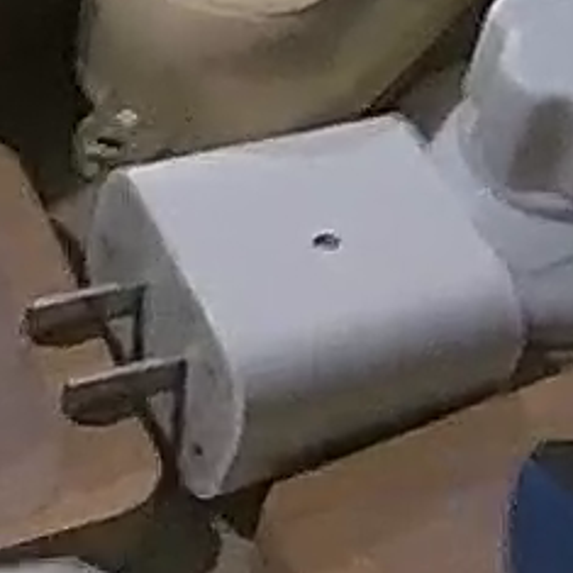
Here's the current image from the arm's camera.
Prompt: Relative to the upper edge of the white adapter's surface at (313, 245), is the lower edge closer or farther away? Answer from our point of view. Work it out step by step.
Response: Normal (right, down, forward): x=0.23, y=-0.64, z=-0.74
Result: Closer.

